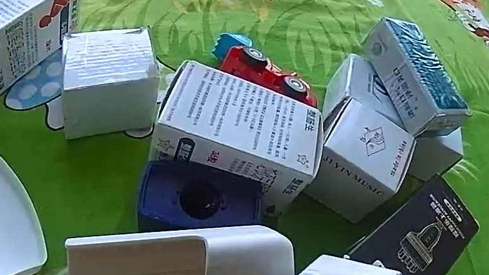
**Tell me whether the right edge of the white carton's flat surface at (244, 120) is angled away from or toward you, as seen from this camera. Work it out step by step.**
Normal (right, down, forward): x=0.31, y=-0.57, z=-0.76
Result: away from me

